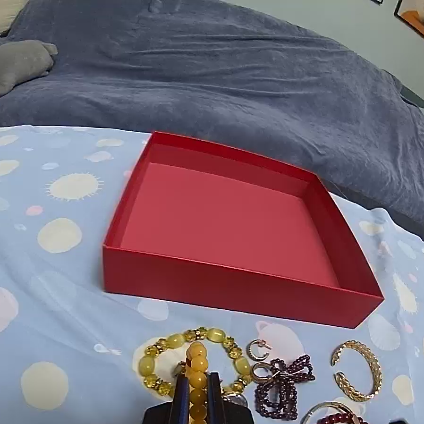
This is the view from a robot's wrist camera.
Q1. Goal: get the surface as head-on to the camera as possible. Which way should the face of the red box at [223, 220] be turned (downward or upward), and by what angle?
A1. Turn it downward by 54°

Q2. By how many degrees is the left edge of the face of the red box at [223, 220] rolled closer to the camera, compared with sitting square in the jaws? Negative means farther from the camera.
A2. 12

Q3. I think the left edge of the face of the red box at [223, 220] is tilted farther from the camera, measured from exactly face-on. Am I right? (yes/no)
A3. No

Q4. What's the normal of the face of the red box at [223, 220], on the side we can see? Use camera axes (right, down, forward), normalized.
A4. x=0.26, y=-0.79, z=-0.55

